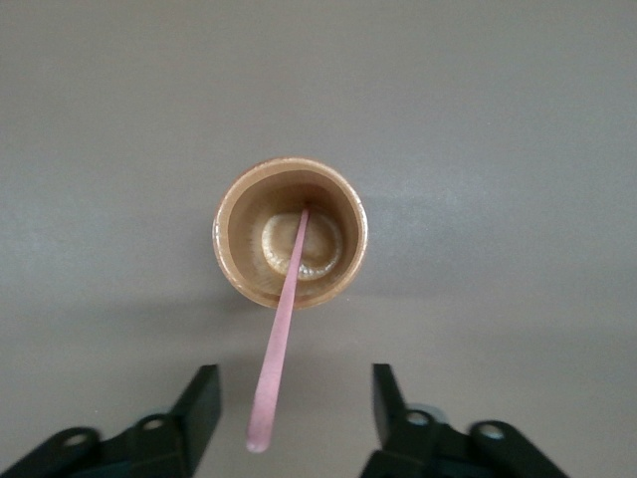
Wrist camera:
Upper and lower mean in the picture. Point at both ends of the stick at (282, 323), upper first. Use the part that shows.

(306, 209) and (254, 453)

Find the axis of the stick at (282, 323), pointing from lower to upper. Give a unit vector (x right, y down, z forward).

x=0.03, y=-0.35, z=0.94

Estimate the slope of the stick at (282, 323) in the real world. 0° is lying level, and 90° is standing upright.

67 deg.

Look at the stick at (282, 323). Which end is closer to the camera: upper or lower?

The lower end.

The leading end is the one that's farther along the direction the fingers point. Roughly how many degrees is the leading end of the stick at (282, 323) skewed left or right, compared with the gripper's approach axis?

2 deg right.

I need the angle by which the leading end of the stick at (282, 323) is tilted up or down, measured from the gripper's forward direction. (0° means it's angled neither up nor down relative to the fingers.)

14 deg up.

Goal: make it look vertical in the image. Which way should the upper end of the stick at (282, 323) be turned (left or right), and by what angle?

Turn it 12 deg left.

